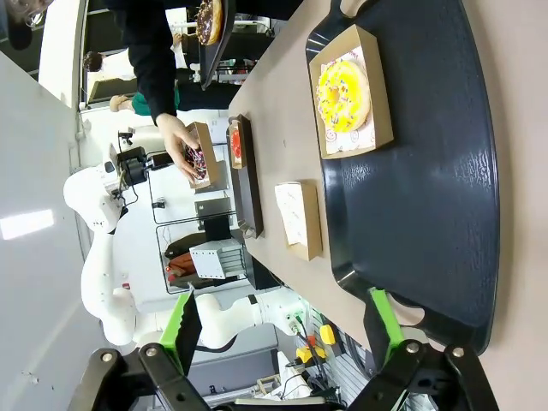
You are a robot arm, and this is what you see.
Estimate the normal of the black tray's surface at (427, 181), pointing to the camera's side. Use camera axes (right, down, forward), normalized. (-0.94, 0.14, -0.31)
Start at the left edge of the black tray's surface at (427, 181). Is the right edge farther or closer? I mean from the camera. Closer
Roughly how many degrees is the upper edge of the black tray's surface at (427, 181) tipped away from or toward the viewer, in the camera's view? Toward the viewer by 7 degrees
